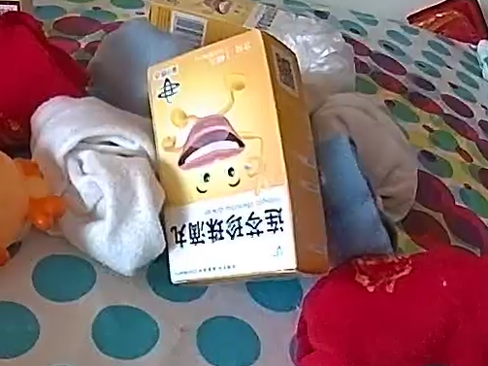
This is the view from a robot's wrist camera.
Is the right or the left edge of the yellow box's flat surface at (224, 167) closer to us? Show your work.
Normal (right, down, forward): (-0.36, -0.16, -0.92)
Result: right
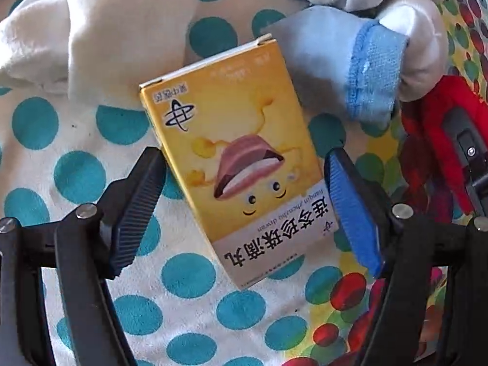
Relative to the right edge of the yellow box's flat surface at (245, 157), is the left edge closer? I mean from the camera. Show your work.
Normal (right, down, forward): (0.34, 0.25, -0.91)
Result: yes
